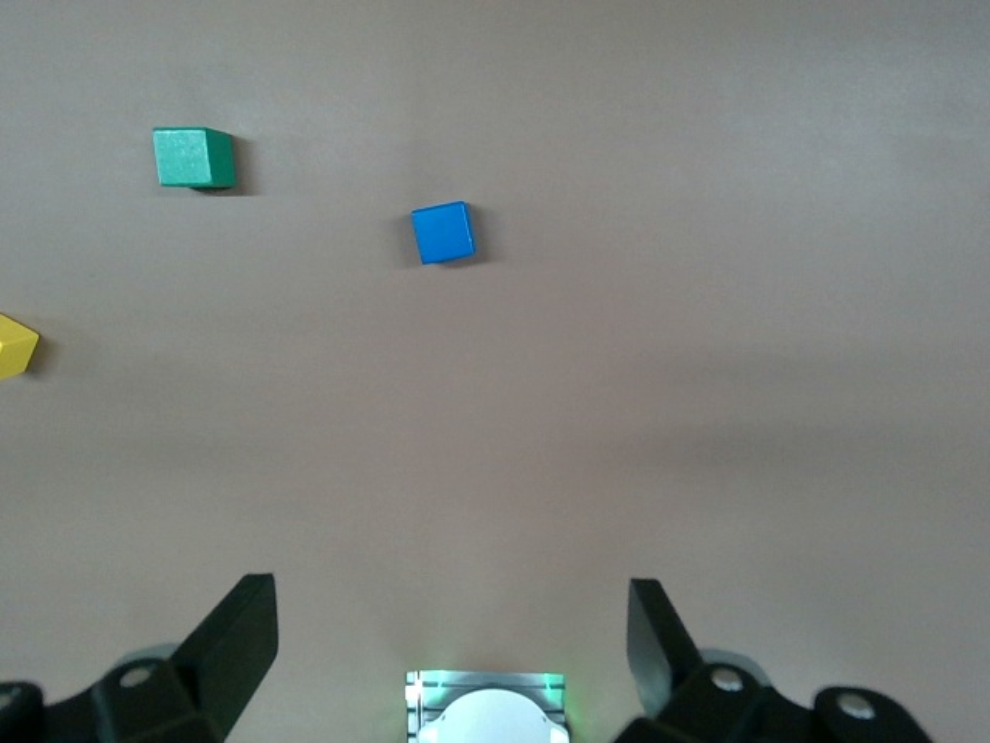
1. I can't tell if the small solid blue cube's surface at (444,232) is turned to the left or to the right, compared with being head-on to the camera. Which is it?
left
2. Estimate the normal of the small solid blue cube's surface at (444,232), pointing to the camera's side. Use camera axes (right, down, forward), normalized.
(-0.11, 0.29, -0.95)
